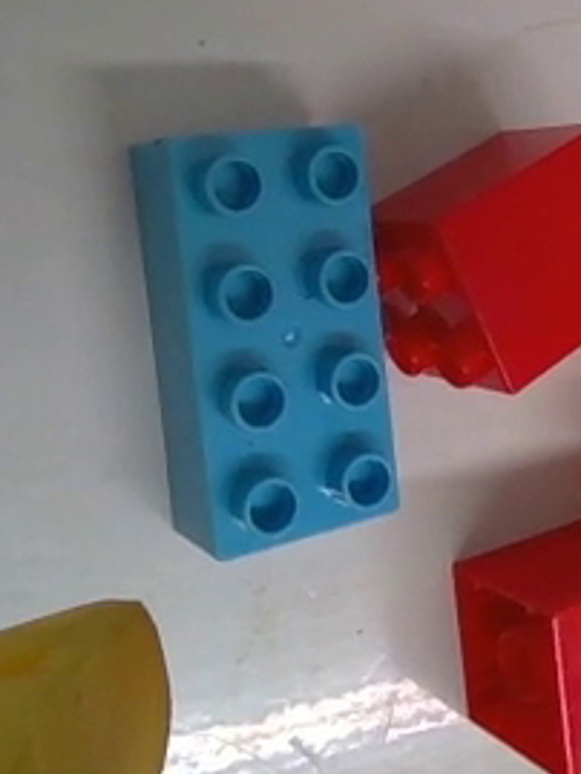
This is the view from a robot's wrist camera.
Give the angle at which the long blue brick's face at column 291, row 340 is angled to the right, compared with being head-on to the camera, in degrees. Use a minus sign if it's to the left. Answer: 24
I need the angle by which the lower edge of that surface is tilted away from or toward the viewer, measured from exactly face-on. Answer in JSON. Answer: {"direction": "away", "degrees": 6}
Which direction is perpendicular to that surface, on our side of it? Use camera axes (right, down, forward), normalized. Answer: (0.40, 0.13, -0.91)
